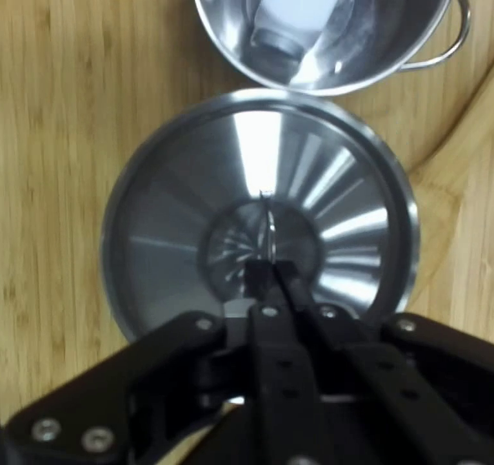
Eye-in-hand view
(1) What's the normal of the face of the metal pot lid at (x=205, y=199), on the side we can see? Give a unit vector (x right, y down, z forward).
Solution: (0.08, 0.10, -0.99)
